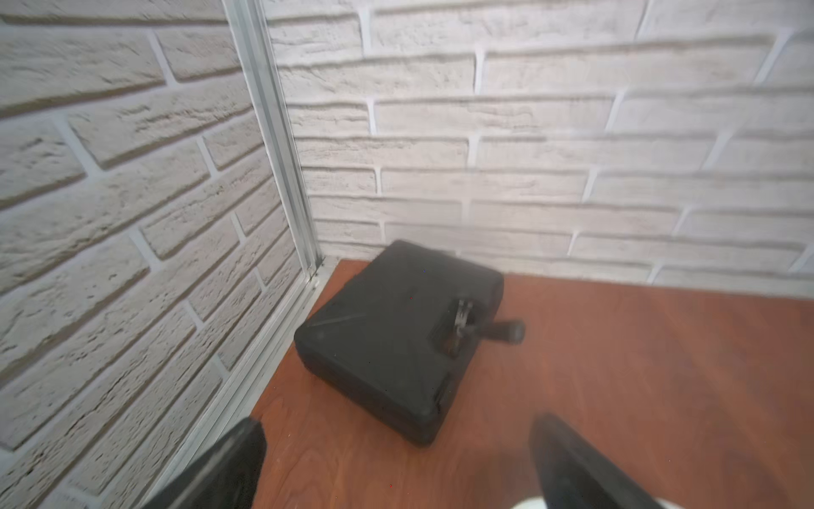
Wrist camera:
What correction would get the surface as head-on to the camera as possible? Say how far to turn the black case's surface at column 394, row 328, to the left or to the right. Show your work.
Normal (right, down, forward): [-0.06, -0.81, -0.59]
Result: Turn it right by 6 deg.

